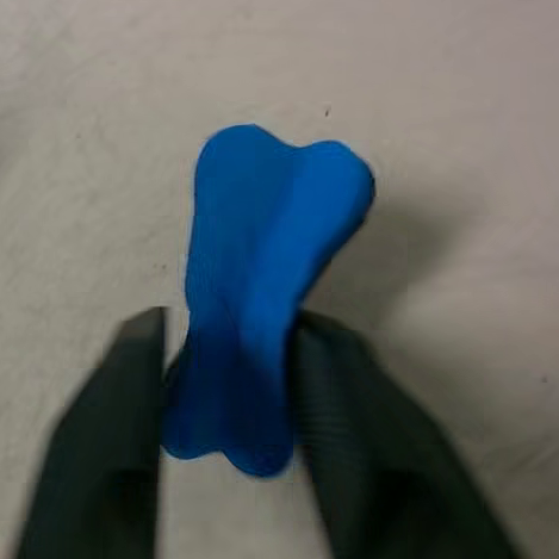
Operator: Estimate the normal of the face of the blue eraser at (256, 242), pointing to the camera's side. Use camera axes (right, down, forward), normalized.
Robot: x=-0.03, y=-0.12, z=-0.99
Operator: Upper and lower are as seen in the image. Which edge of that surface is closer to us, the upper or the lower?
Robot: The lower edge
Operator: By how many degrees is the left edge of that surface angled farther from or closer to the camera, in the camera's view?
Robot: 4° farther from the camera
